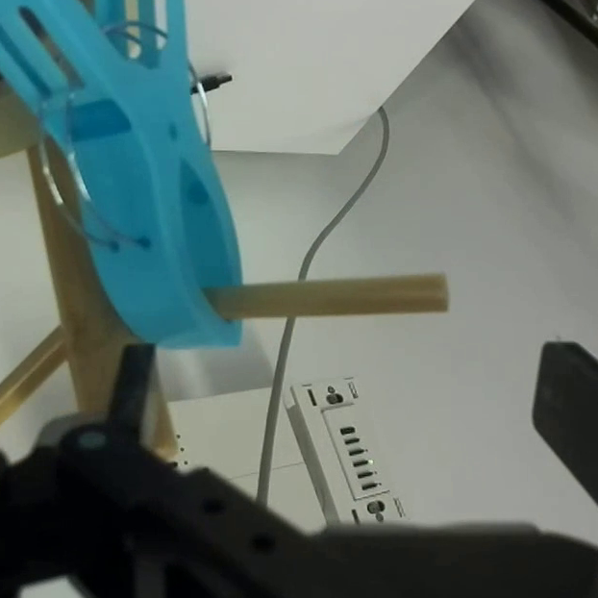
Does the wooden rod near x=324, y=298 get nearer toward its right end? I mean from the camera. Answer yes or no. Yes.
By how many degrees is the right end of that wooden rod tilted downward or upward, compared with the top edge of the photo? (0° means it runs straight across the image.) Up by 3°.
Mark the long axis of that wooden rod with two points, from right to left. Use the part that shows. x=448, y=291 and x=206, y=304
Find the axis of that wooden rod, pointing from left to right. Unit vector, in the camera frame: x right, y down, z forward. x=0.87, y=-0.05, z=-0.50
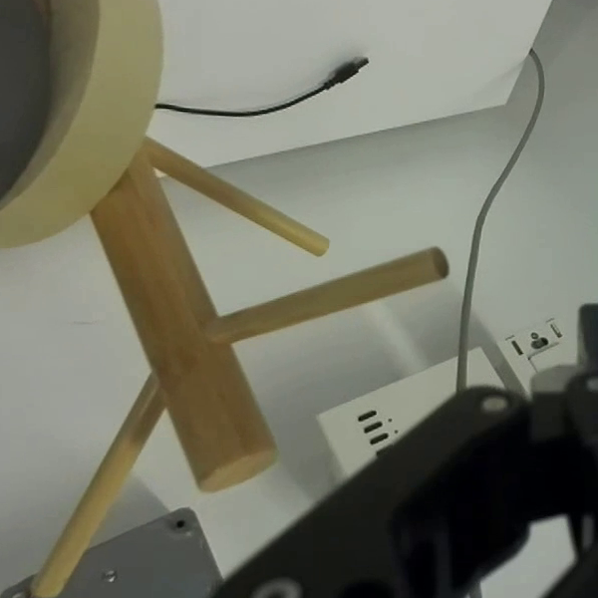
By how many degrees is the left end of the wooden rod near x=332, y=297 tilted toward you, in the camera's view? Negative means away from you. -48
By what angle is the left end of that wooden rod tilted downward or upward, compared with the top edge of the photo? Down by 18°.
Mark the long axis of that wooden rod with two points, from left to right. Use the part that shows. x=207, y=336 and x=447, y=260
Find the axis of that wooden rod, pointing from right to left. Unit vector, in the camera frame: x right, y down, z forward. x=-0.63, y=0.21, z=0.75
